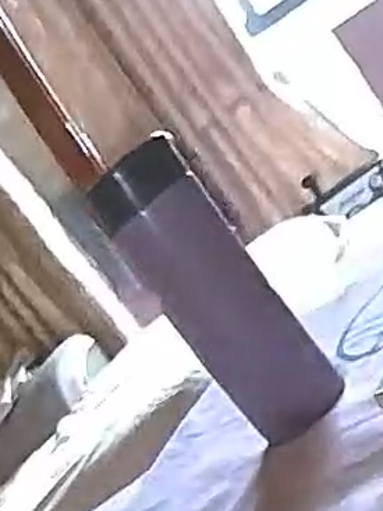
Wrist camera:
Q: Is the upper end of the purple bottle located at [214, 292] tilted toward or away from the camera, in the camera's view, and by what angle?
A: toward the camera by 3°
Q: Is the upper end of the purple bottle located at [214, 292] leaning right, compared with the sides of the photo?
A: no
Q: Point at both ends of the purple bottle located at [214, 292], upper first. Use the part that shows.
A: [122, 157] and [313, 424]
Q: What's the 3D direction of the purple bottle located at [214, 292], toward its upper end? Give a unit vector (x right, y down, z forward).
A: [-0.61, -0.80, -0.01]
